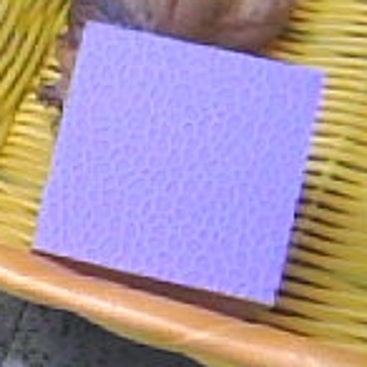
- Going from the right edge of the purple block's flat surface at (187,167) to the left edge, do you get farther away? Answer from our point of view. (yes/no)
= no
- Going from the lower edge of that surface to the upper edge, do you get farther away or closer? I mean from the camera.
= farther away
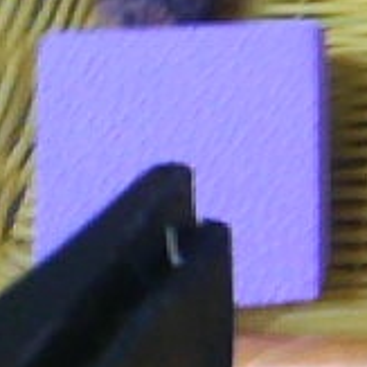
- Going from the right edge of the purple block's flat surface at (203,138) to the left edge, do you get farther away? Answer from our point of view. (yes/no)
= yes
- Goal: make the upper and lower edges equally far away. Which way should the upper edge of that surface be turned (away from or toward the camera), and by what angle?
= turn it 2° away from the camera
